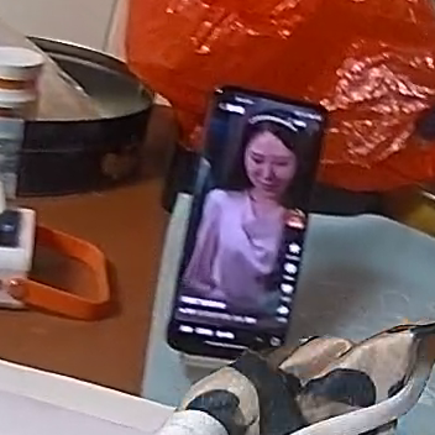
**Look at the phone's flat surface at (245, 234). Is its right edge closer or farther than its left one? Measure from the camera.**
farther

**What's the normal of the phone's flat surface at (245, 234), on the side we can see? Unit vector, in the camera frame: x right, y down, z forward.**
(0.16, 0.00, -0.99)

